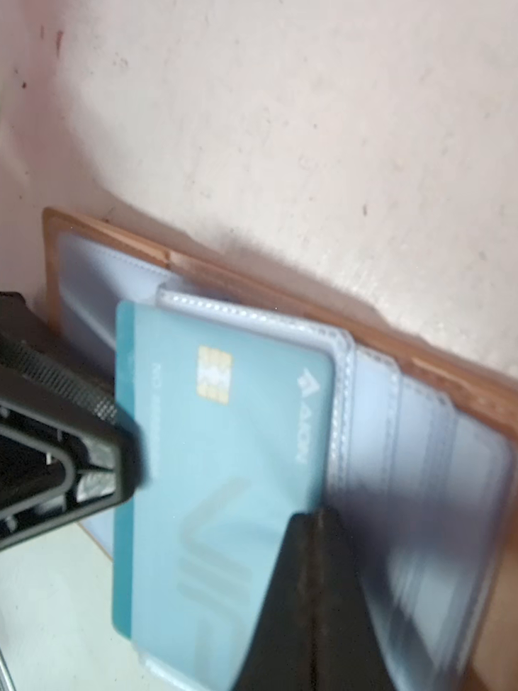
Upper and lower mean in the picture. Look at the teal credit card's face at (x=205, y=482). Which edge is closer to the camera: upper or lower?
The upper edge

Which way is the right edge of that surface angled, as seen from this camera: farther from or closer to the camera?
Closer to the camera

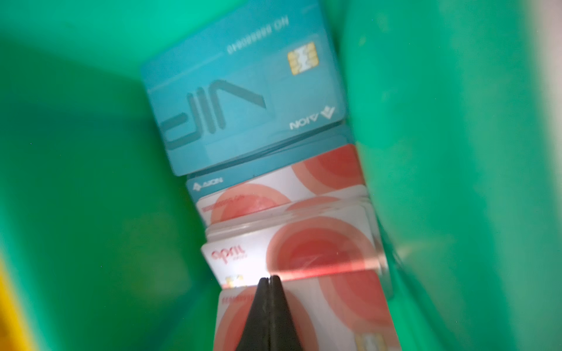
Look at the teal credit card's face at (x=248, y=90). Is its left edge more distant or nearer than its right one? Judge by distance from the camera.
More distant

